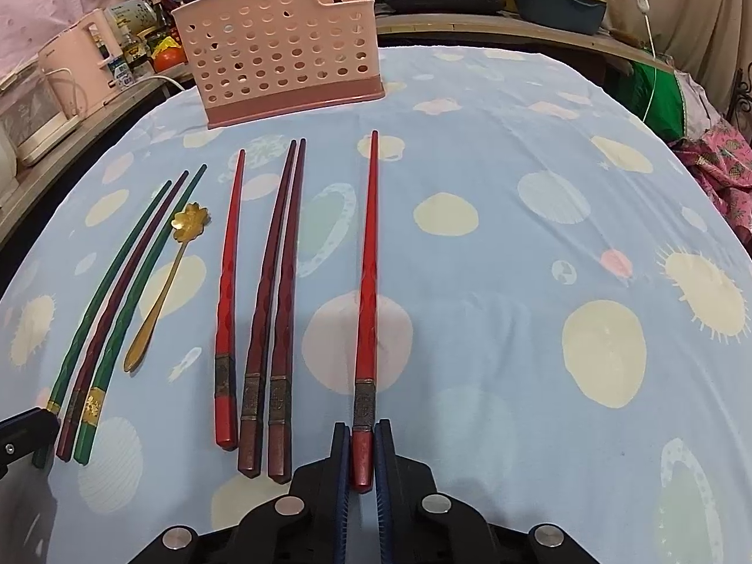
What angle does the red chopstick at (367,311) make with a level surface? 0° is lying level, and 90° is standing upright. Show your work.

Ends: lower (360,493); upper (374,130)
Axis, upper to lower (right, down, forward): [-0.02, 0.75, -0.66]
Up: [-0.11, -0.65, -0.75]
Result: 1 degree

